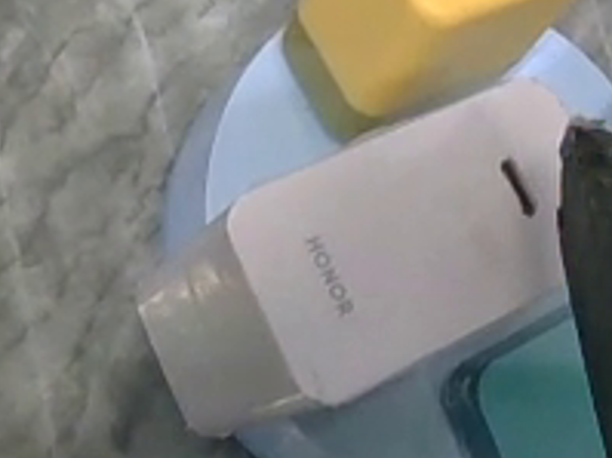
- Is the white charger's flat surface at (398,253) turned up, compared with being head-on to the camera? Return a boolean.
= true
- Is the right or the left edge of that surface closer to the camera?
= left
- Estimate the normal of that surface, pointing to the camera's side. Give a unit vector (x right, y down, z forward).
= (0.34, -0.23, -0.91)
